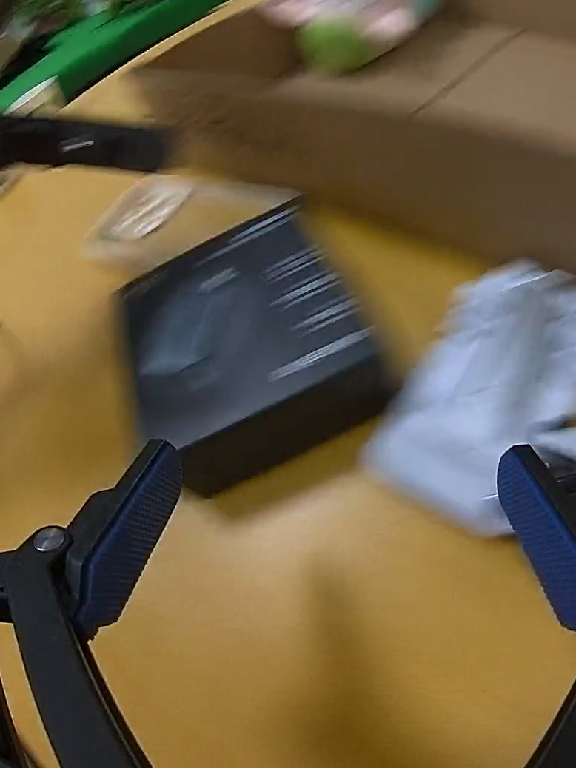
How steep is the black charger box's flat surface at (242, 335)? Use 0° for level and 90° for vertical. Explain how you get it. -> Normal (right, down, forward): [-0.29, -0.45, -0.85]
Up: [-0.30, -0.45, -0.84]
Result: 1°.
